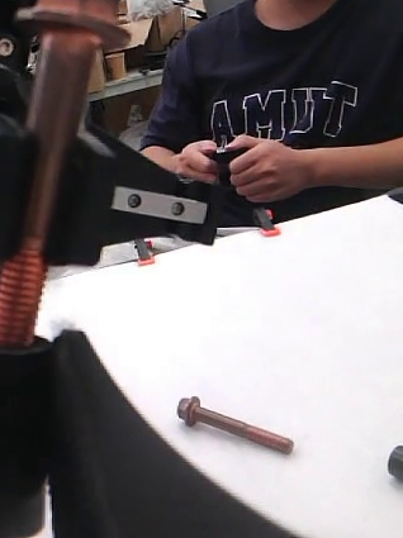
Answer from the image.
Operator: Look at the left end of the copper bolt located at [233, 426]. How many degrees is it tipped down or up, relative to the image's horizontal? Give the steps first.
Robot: Ends: left [178, 406]; right [293, 448]
Result: 20° up
